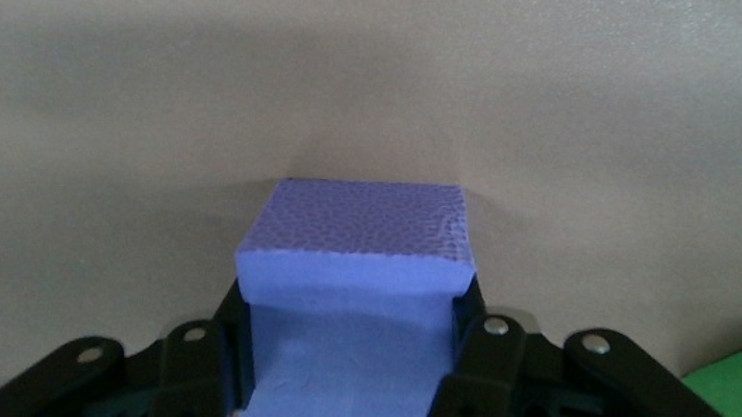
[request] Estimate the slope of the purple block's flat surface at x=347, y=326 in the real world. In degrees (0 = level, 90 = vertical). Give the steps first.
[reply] Normal (right, down, forward): x=-0.05, y=0.33, z=-0.94
Up: x=-0.07, y=0.34, z=-0.94
Result: 1°
